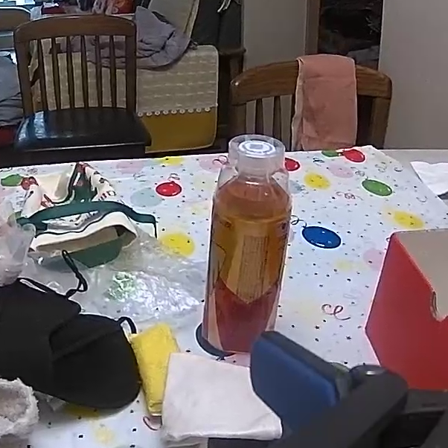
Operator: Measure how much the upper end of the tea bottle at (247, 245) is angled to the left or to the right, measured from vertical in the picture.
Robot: 7 degrees right.
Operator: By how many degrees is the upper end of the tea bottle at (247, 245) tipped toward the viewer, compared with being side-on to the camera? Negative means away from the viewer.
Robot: 24
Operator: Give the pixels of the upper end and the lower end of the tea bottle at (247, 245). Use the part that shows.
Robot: (258, 135) and (231, 355)
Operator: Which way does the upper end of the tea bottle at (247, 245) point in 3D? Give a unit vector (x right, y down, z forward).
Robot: (0.09, -0.93, -0.37)
